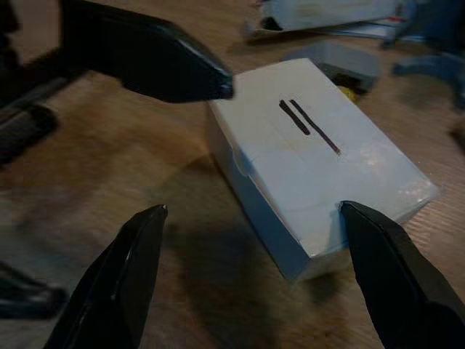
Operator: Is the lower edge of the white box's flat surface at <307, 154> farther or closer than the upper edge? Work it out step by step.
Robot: Normal (right, down, forward): (0.05, -0.59, -0.80)
Result: Closer.
